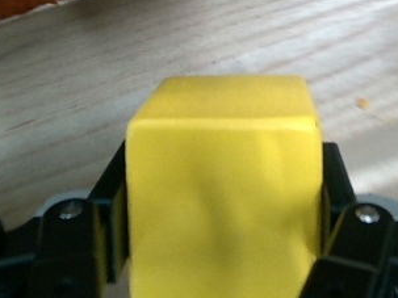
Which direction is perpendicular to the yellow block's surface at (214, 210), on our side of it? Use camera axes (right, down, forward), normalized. [-0.12, 0.32, -0.94]
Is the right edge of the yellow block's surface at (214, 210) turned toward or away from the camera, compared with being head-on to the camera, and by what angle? 6° toward
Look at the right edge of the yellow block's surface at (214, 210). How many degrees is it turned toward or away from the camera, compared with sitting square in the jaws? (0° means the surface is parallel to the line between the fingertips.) 0°
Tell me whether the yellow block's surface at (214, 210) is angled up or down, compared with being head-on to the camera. down
